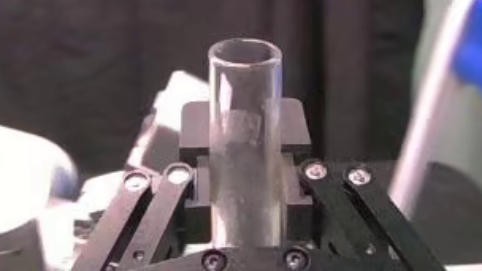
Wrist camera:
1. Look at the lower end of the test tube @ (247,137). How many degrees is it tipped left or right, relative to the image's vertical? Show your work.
Ends: lower (247,247); upper (246,38)
Result: 0 deg
